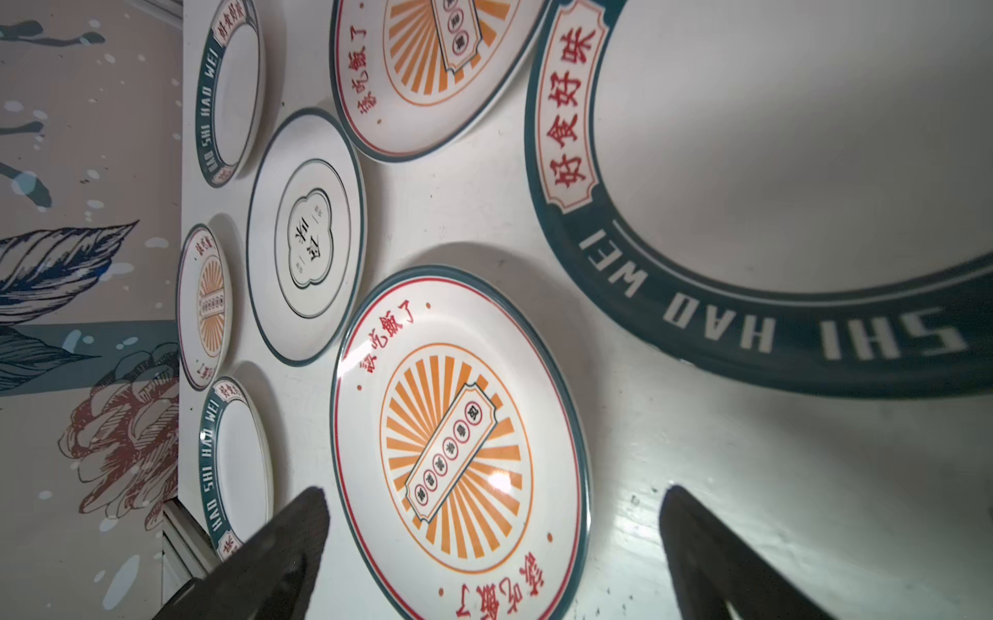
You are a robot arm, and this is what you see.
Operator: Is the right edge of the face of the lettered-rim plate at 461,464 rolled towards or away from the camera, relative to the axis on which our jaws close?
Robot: towards
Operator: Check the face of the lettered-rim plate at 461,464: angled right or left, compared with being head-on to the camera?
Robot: left
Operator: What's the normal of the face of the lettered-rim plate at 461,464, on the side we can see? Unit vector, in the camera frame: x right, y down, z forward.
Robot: x=-0.57, y=-0.03, z=-0.82
